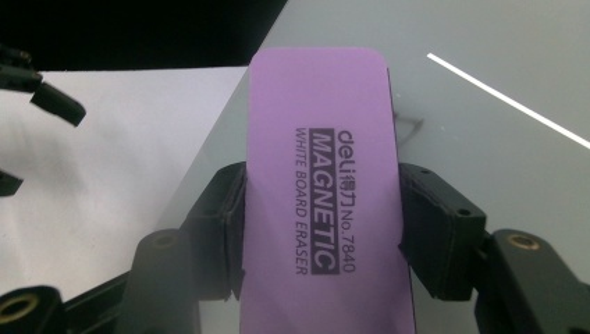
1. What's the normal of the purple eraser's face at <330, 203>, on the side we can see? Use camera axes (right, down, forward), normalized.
(-0.02, -0.21, -0.98)
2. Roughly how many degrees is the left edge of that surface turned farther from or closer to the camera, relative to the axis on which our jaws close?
Farther from the camera by 2°.
